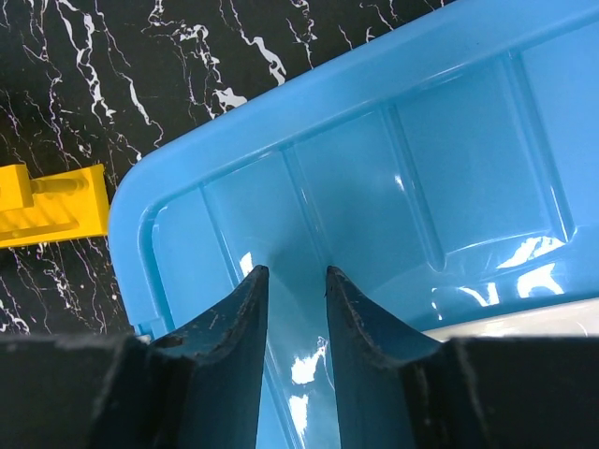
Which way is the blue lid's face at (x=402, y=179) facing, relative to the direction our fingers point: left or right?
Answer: Left.
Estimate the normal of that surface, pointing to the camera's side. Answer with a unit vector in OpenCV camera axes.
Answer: (-0.30, 0.17, -0.94)
